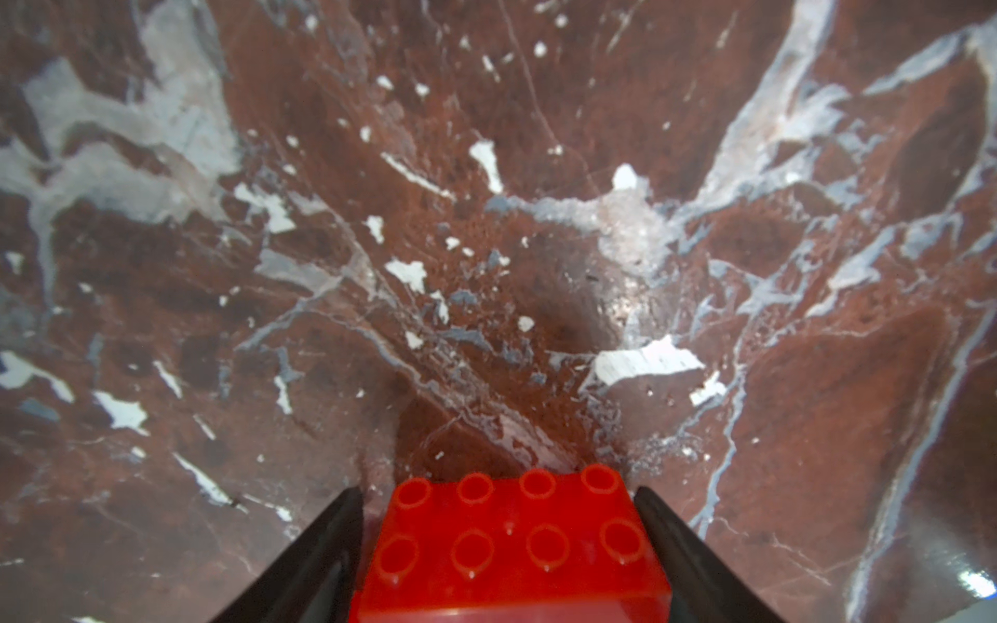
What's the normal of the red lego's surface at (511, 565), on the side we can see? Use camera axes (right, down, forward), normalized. [-0.06, -0.88, -0.46]
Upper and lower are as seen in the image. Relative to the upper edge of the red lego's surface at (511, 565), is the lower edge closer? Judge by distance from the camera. Yes
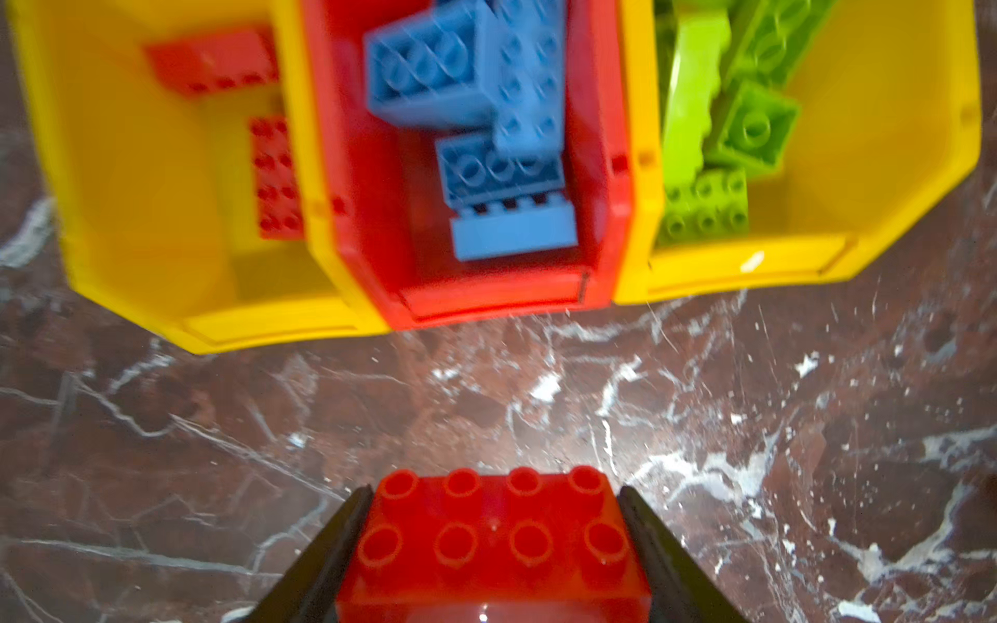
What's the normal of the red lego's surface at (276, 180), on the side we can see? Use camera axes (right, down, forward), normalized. [-0.19, 0.10, -0.98]
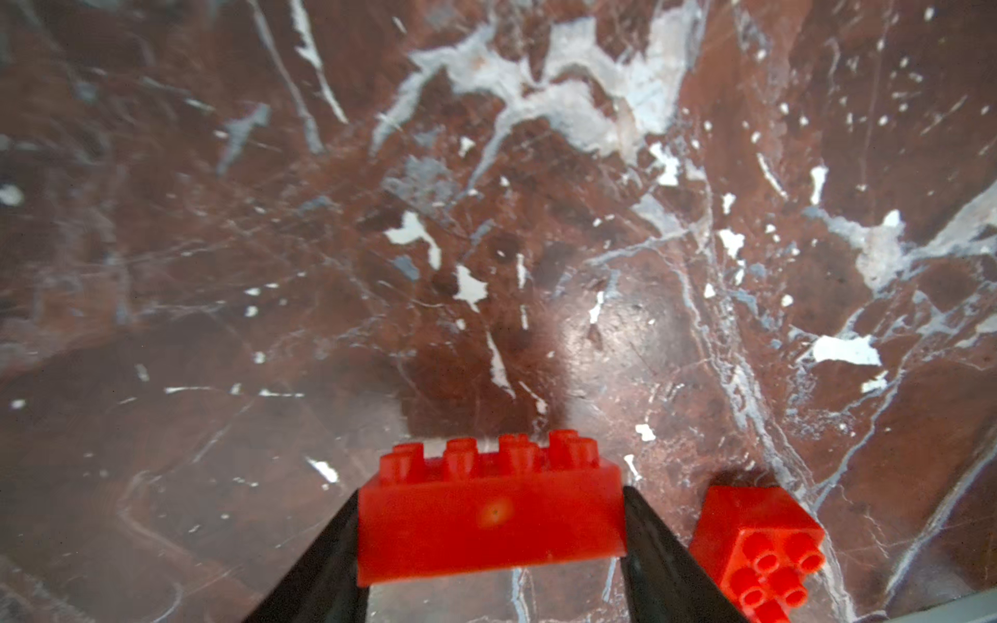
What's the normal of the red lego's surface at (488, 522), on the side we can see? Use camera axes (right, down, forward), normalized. [0.09, -0.15, -0.98]
